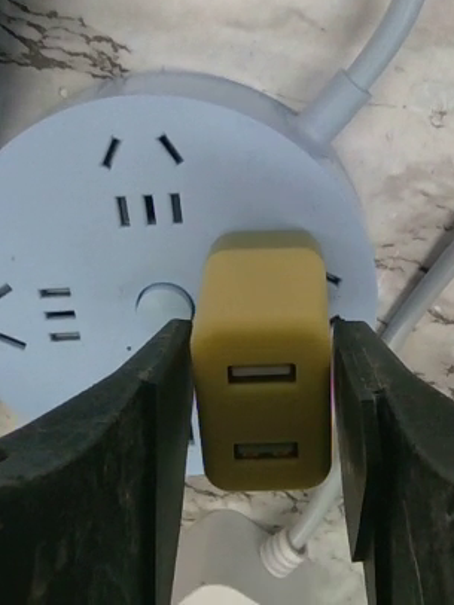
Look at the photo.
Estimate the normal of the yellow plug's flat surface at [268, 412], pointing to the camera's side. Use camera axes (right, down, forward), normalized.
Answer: x=-0.09, y=0.43, z=-0.90
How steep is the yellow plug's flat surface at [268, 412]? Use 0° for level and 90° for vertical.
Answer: 2 degrees
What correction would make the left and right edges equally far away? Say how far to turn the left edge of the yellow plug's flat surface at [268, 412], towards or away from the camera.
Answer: Turn it towards the camera by 2 degrees
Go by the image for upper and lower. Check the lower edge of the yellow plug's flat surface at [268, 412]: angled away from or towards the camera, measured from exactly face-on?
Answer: Away from the camera
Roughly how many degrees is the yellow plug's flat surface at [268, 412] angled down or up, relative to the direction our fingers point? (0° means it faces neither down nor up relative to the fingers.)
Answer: Up by 29 degrees
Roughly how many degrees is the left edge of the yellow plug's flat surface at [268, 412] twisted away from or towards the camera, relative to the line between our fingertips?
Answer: 0 degrees
